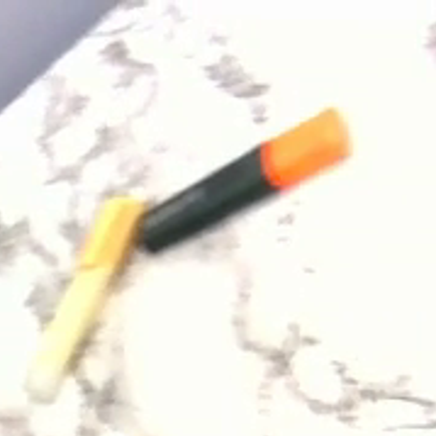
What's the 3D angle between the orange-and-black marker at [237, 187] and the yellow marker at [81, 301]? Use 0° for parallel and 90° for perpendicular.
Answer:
56°
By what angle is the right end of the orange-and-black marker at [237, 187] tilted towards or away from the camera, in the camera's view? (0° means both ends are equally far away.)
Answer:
towards by 16°
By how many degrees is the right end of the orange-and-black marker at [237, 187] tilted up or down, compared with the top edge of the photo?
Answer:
up by 27°
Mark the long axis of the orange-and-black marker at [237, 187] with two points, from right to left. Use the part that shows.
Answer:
[347, 130] and [137, 239]
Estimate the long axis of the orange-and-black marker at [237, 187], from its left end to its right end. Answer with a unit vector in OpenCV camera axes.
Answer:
(0.87, -0.39, -0.30)
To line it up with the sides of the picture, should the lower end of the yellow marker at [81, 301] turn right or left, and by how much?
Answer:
turn it right by 26°
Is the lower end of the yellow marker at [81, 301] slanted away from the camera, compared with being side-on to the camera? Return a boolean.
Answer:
false
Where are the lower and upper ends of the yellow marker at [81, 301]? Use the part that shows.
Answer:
[35, 398] and [131, 197]
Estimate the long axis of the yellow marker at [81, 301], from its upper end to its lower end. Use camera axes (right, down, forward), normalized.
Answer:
(-0.38, 0.85, -0.36)
